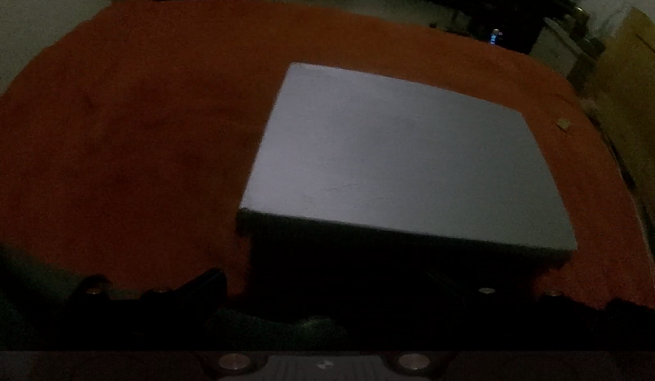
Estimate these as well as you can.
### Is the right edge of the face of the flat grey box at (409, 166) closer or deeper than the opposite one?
deeper

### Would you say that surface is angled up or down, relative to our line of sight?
up

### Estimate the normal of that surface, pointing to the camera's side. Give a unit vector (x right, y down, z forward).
x=0.11, y=-0.60, z=-0.79

